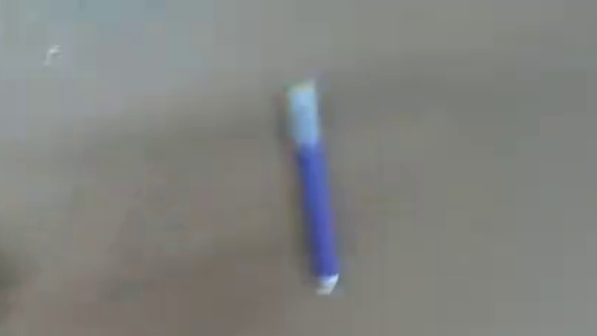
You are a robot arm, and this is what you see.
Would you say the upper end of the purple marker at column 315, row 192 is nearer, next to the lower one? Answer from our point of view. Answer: yes
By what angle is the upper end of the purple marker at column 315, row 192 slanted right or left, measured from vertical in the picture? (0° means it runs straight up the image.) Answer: 8 deg left
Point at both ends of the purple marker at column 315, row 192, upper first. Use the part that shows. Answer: column 300, row 83 and column 329, row 294
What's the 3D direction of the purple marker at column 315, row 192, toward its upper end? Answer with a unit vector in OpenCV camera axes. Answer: [-0.18, -0.97, -0.19]
